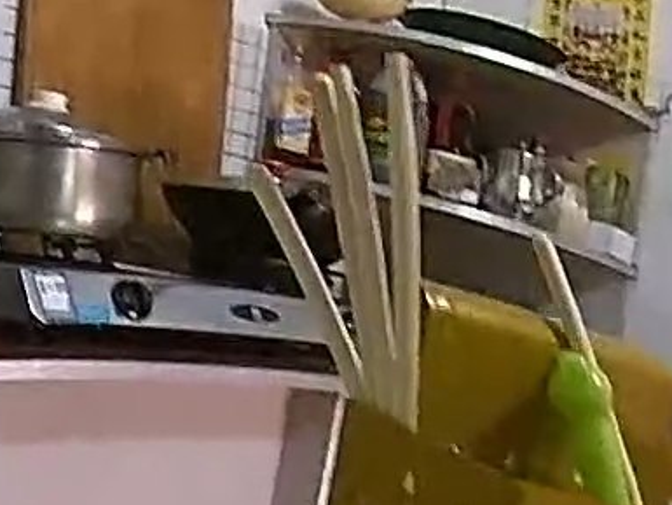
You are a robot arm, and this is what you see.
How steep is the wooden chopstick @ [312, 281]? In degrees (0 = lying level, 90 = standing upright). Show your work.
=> Ends: lower [364, 398]; upper [254, 166]
Axis, upper to lower (right, down, forward): (0.38, 0.92, -0.08)
Up: (0.20, -0.98, -0.02)
Result: 56 deg
